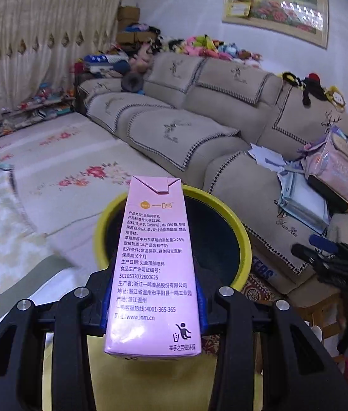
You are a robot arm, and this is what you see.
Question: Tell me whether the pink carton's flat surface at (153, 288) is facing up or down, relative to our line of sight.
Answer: Up.

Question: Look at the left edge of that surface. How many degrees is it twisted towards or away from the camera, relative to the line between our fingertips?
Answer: 1° towards.

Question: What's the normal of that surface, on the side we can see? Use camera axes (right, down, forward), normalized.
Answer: [0.11, -0.74, -0.66]

